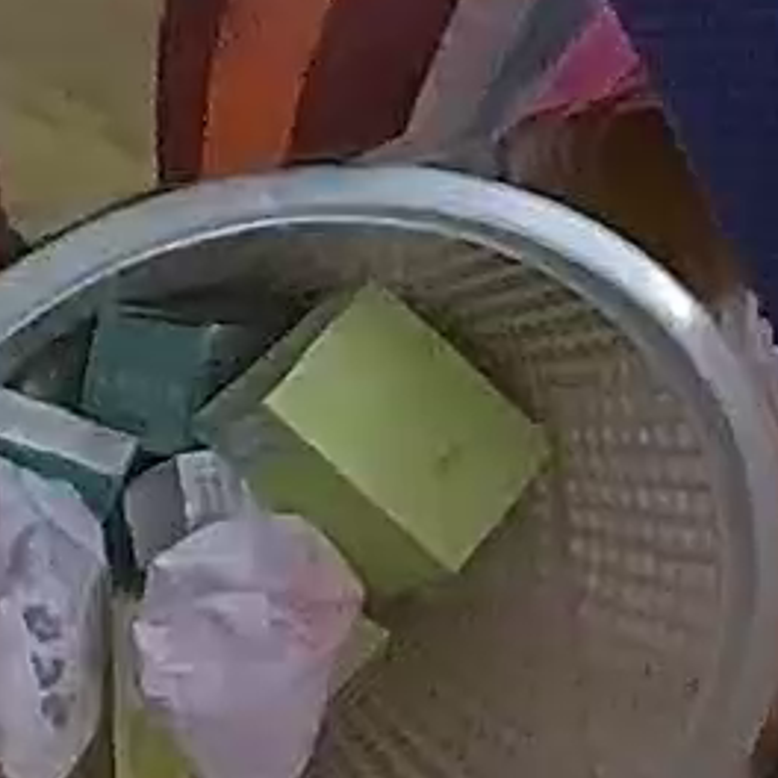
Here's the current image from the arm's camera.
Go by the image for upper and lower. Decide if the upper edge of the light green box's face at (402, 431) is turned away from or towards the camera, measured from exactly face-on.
away
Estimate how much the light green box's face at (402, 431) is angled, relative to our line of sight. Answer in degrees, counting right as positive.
27
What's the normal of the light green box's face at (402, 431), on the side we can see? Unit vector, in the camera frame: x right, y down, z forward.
x=0.43, y=-0.18, z=-0.88
